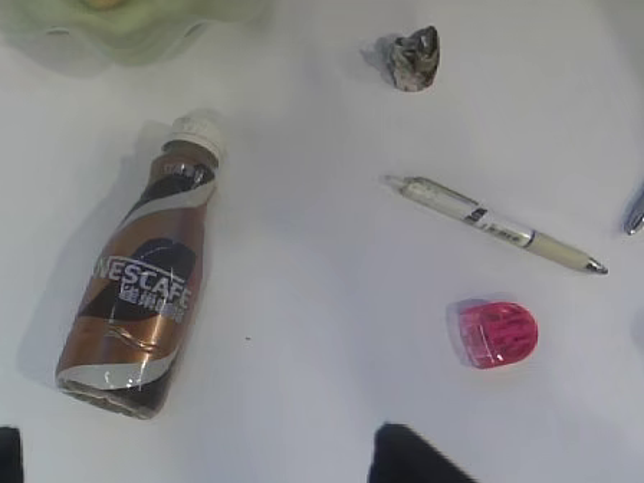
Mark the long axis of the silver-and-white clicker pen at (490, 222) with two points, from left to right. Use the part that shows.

(387, 175) and (605, 274)

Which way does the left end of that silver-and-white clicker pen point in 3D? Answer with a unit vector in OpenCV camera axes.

x=-0.89, y=-0.42, z=-0.18

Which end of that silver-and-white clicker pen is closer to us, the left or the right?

Left

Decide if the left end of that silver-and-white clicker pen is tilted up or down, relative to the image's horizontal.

Up

